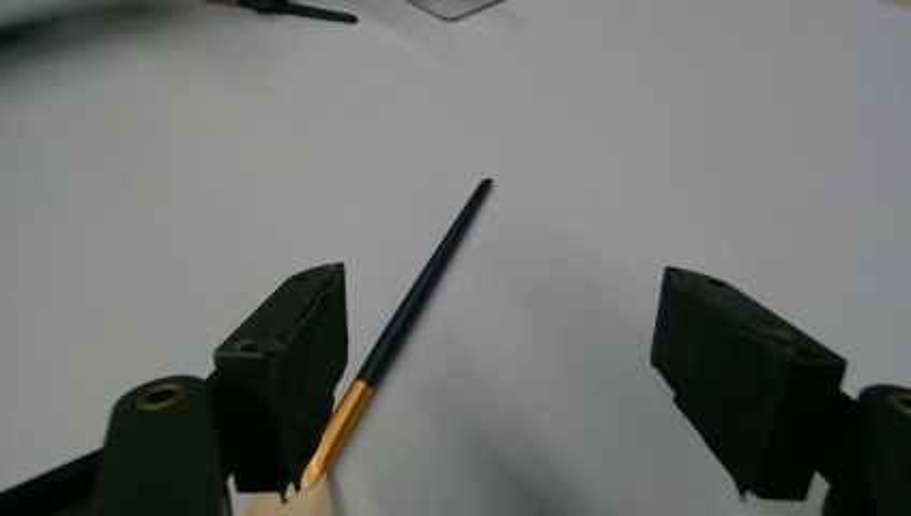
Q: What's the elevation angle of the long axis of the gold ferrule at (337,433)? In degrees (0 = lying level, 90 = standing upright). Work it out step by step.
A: Ends: lower (307,488); upper (364,382)
Axis, upper to lower (right, down, forward): [-0.38, 0.76, -0.54]
Up: [-0.09, -0.62, -0.78]
Result: 1°
